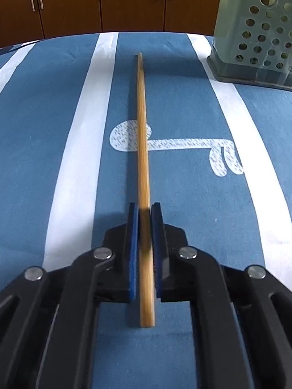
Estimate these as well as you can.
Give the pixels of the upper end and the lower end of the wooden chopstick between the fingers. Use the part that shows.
(x=140, y=52) and (x=148, y=327)
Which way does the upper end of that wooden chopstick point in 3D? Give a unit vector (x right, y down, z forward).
[-0.03, -0.88, 0.48]
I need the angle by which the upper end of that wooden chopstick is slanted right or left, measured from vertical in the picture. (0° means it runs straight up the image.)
left by 2°
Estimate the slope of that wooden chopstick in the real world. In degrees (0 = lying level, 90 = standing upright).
1°
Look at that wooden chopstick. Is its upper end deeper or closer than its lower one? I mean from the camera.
deeper
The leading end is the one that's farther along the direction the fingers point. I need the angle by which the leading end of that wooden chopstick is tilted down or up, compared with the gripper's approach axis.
up by 36°
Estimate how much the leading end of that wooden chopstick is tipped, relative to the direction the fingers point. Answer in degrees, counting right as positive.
-2
